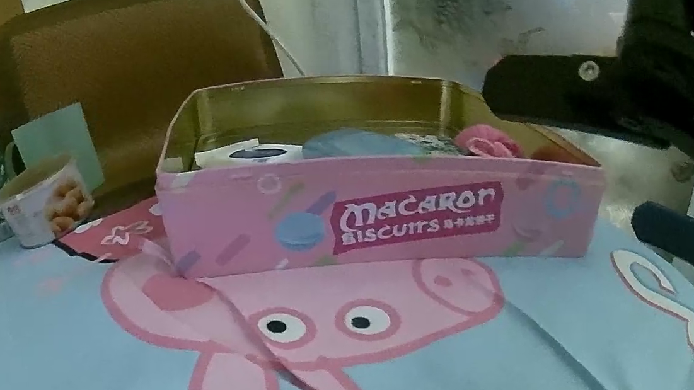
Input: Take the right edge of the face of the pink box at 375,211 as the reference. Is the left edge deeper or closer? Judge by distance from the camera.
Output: closer
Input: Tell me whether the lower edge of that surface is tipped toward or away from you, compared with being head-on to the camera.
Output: away
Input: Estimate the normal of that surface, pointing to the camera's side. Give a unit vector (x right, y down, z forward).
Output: (0.18, 0.39, -0.90)
